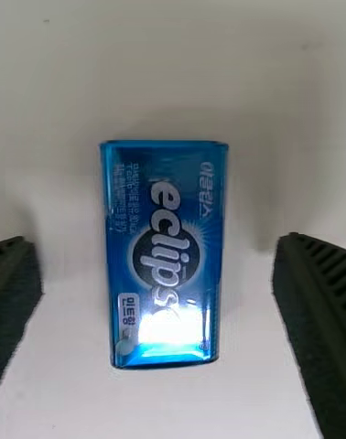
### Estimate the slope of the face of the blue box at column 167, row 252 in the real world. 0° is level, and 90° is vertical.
2°

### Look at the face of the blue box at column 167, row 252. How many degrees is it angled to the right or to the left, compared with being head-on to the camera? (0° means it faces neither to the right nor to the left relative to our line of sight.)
To the right by 4°

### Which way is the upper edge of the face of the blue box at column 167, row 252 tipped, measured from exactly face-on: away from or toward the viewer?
Toward the viewer

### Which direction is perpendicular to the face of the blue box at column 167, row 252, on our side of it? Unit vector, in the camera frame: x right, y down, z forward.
[0.08, 0.27, -0.96]

